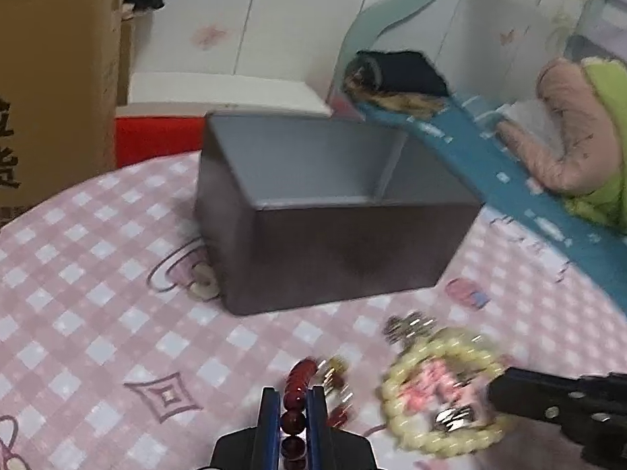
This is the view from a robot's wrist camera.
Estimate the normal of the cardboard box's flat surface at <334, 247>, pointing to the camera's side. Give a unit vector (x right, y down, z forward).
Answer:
x=0.38, y=0.65, z=-0.66
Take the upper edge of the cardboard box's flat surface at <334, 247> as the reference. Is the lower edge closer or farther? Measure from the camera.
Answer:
Farther
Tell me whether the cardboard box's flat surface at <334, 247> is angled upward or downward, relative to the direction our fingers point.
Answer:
Downward
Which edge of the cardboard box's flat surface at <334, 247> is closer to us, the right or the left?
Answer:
The left edge
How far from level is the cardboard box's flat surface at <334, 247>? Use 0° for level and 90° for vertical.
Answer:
90 degrees
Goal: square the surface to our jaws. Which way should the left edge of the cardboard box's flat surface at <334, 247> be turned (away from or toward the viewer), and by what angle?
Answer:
Turn it away from the viewer by 21 degrees
